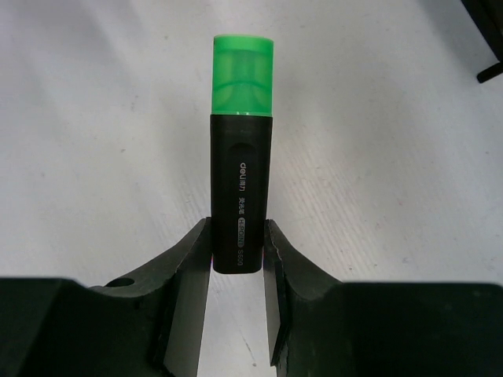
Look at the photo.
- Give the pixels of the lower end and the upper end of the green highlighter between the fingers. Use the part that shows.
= <235, 273> and <246, 35>
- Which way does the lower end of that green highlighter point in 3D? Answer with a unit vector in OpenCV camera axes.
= (-0.05, 0.98, 0.19)
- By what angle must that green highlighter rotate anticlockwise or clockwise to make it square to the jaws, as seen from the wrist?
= turn it anticlockwise by 3 degrees
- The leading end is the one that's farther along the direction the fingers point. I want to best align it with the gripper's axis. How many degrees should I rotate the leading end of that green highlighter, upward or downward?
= turn it down by 51 degrees
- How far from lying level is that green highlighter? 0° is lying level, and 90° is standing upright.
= 11 degrees
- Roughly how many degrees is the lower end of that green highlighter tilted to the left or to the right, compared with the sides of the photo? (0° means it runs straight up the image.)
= left by 3 degrees
